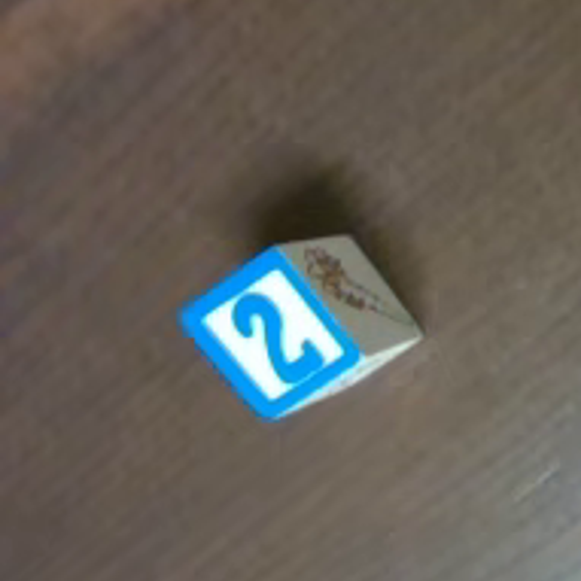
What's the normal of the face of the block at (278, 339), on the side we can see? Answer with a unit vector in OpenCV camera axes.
[-0.48, 0.18, -0.86]

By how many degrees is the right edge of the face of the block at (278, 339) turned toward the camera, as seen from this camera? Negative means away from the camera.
30

